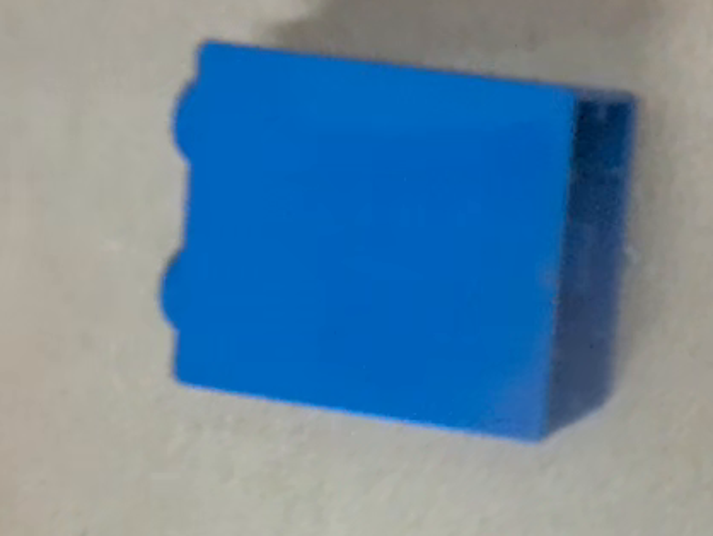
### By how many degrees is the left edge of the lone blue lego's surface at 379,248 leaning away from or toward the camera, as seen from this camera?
away from the camera by 32°

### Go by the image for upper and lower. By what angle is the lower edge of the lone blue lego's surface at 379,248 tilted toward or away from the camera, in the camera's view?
away from the camera by 6°

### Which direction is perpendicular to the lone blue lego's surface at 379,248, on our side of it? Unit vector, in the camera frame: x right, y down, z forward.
[-0.54, 0.10, -0.83]

